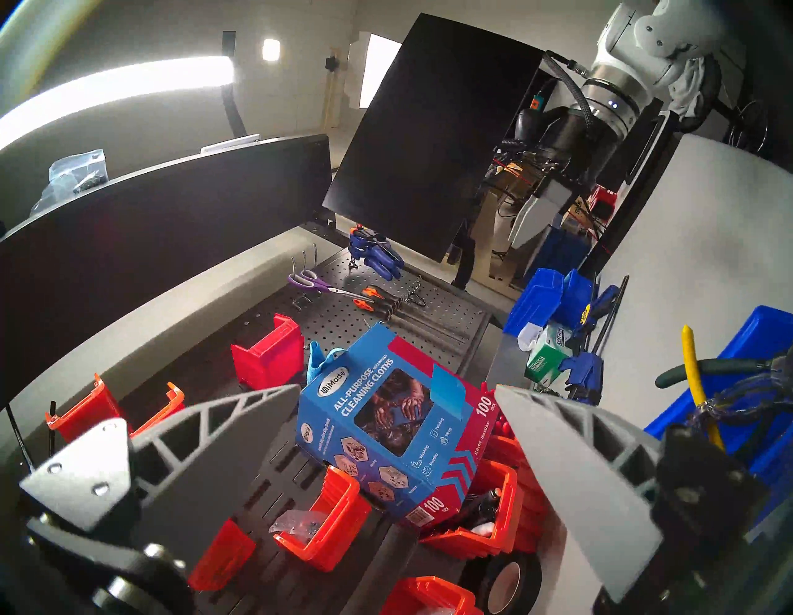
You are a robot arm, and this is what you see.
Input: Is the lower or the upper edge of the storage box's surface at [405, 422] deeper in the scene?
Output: Upper.
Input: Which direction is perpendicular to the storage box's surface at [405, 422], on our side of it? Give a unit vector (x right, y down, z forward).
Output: (0.28, -0.71, -0.65)
